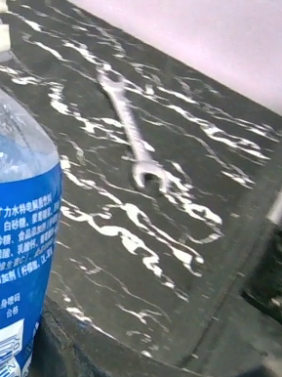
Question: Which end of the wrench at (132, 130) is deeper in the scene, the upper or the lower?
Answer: Upper

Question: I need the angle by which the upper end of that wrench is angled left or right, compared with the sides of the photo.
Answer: Left by 22°

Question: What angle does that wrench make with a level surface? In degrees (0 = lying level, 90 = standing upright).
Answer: 1°

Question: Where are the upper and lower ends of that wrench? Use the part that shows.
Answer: (105, 64) and (157, 195)

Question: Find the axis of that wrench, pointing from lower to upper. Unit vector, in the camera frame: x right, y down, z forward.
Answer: x=-0.28, y=-0.79, z=0.55

